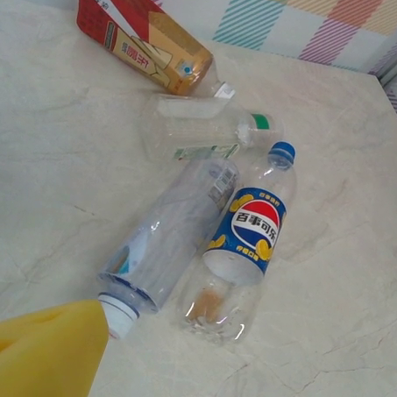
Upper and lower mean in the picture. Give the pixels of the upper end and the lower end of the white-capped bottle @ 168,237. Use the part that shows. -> 224,157 and 104,331
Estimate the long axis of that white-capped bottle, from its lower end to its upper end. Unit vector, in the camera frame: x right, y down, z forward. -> [0.48, -0.71, 0.51]
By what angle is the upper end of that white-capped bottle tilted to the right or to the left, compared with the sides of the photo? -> To the right by 34 degrees
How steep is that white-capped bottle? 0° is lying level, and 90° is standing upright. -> 3 degrees
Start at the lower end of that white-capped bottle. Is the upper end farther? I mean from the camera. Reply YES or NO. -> YES
